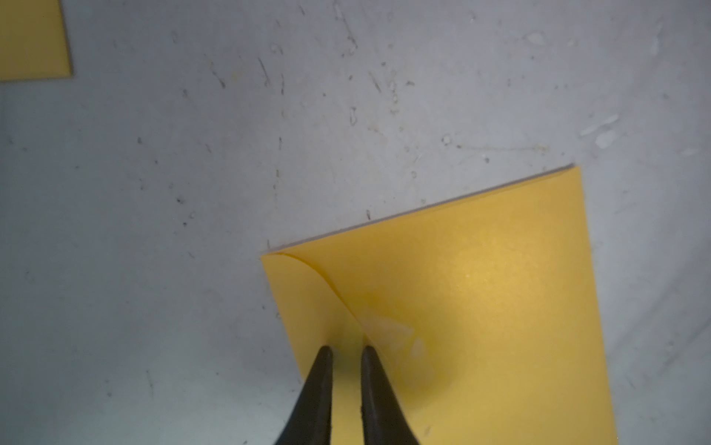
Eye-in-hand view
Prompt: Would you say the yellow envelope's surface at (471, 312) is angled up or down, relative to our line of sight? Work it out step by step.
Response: Normal (right, down, forward): [-0.07, 0.18, -0.98]
Result: down

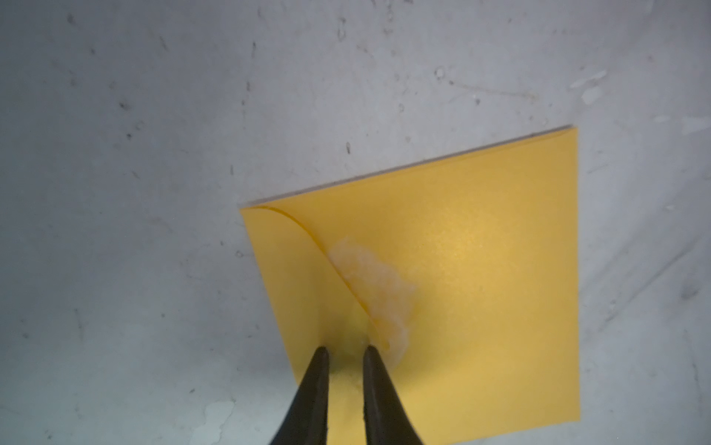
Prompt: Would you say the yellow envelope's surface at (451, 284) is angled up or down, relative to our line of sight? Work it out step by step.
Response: Normal (right, down, forward): [0.02, 0.24, -0.97]
Result: down

